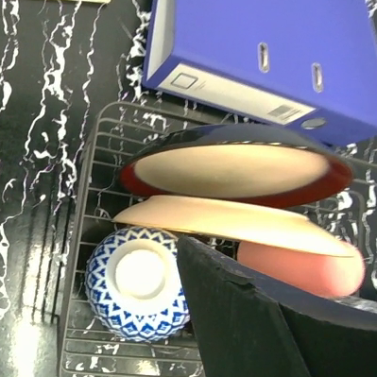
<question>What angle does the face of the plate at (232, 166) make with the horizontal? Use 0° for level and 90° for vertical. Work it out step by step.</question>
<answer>Normal (right, down, forward): [0.00, 0.95, -0.32]
Up: [0.54, -0.09, -0.84]
Result: 80°</answer>
